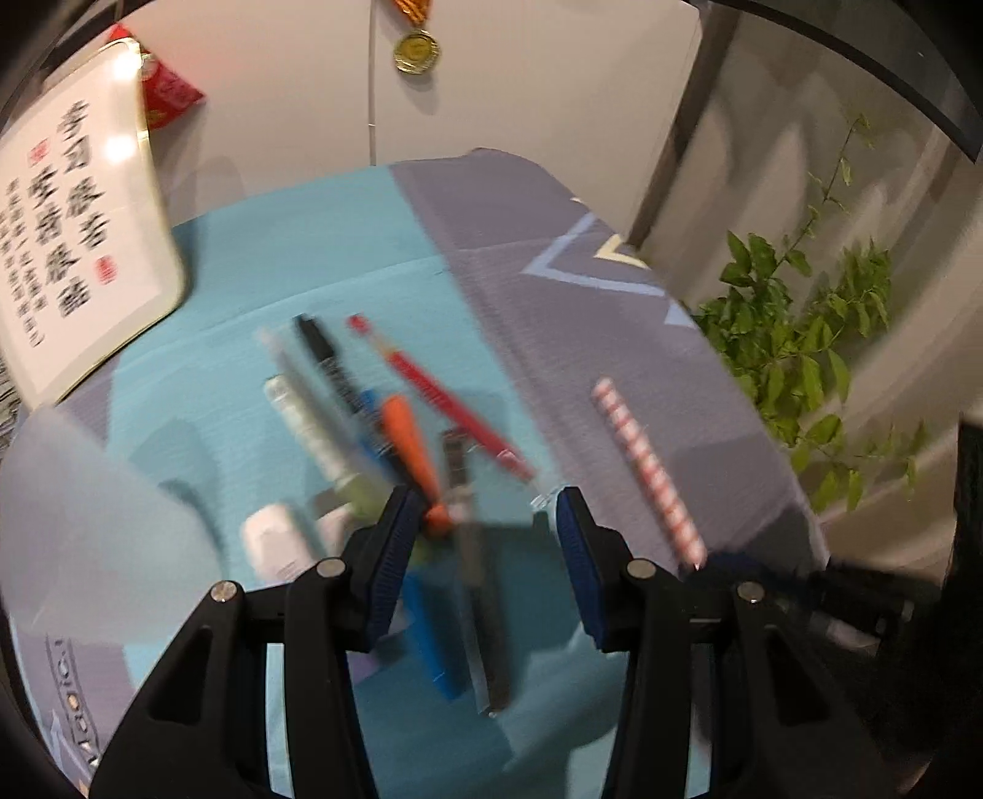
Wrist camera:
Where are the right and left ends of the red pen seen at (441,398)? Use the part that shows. (535,478) and (349,317)
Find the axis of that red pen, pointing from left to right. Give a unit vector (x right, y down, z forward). (0.75, 0.61, -0.27)
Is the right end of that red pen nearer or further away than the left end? Nearer.
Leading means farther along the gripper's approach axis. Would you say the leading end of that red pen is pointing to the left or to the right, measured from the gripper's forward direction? Left.
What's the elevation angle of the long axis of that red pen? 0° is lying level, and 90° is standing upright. 0 degrees.
